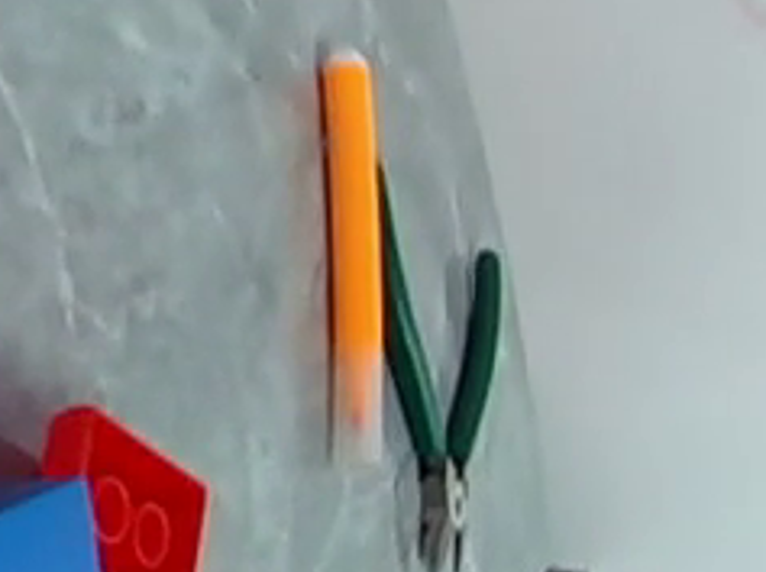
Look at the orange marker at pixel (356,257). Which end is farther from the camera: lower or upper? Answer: upper
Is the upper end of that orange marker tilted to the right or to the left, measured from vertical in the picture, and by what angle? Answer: left by 2 degrees
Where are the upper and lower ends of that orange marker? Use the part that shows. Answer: (345,53) and (358,461)
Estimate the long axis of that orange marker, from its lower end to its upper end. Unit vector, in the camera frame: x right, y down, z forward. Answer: (-0.03, -0.97, 0.23)
